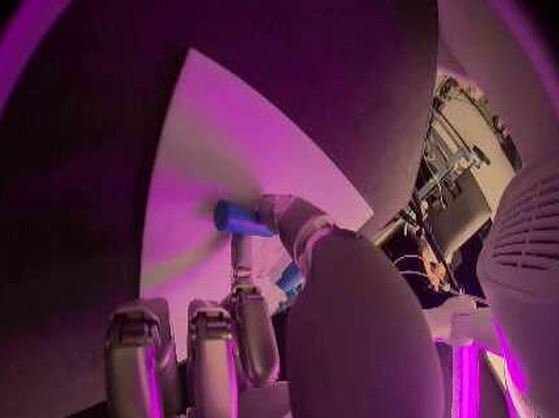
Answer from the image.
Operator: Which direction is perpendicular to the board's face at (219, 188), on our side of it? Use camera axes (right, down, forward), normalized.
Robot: (0.52, 0.70, -0.49)
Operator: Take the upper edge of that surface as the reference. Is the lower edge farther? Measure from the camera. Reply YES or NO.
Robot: YES
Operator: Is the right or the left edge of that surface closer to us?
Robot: The left edge
